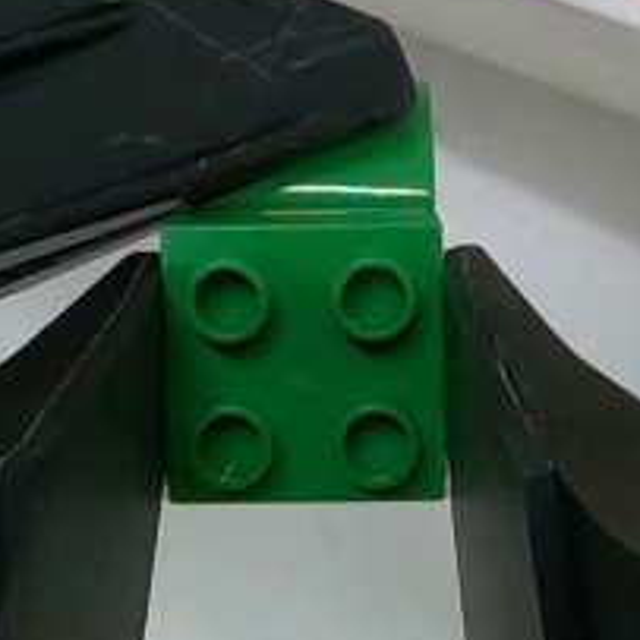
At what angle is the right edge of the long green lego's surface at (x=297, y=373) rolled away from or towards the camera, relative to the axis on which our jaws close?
0°

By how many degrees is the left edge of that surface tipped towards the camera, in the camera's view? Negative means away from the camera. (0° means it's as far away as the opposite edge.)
-3

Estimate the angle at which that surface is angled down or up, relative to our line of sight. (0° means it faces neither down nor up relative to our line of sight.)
down by 11°

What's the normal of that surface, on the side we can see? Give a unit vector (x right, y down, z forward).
[-0.03, 0.16, -0.99]

